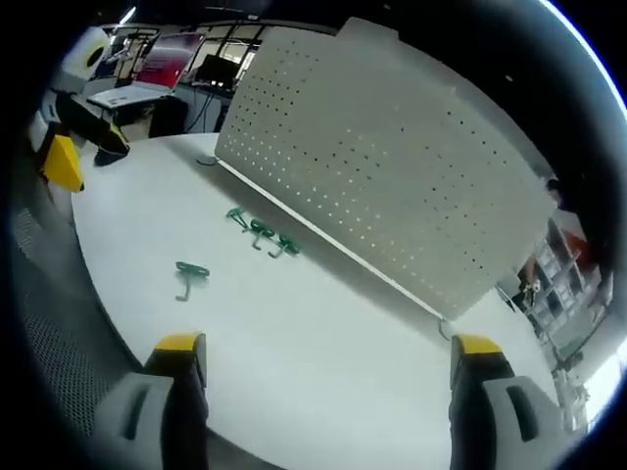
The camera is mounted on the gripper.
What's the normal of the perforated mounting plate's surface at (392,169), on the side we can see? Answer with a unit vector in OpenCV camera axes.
(-0.40, 0.36, -0.84)

